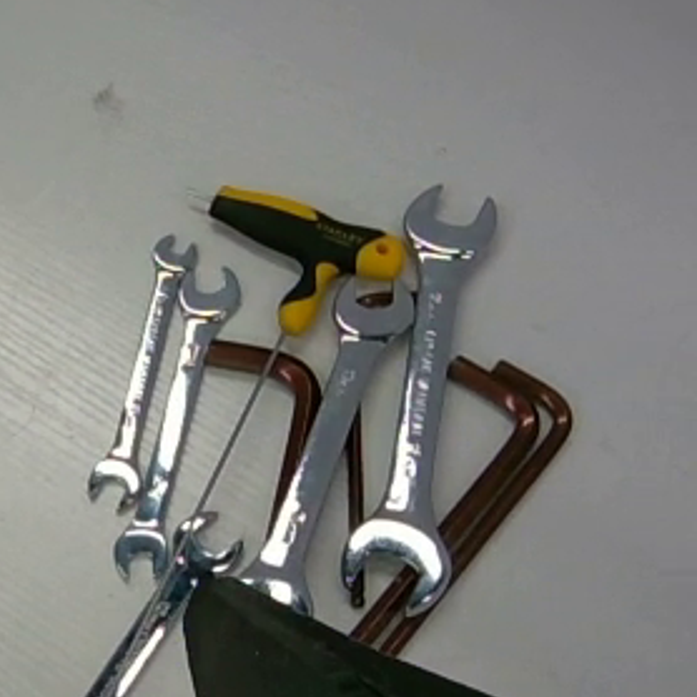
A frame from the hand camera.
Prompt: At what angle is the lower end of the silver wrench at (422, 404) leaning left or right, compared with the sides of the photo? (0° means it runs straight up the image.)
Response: left by 9°

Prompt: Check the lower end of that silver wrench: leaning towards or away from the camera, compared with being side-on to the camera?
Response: towards the camera

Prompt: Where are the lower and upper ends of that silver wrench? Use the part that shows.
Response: (390, 612) and (455, 186)

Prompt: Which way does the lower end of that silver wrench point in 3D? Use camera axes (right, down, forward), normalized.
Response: (-0.13, 0.90, -0.43)

